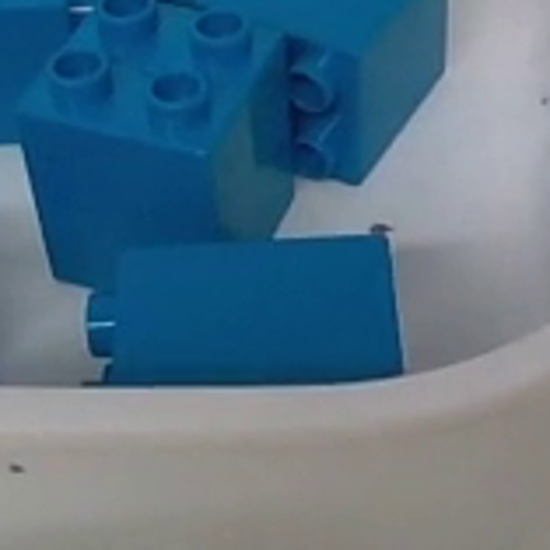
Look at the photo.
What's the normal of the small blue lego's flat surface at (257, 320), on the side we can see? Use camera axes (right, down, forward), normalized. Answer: [-0.06, -0.68, -0.73]
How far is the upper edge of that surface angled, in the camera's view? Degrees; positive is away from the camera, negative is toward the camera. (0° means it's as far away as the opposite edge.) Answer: 41
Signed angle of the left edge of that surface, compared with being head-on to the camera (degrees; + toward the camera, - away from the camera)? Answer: -5
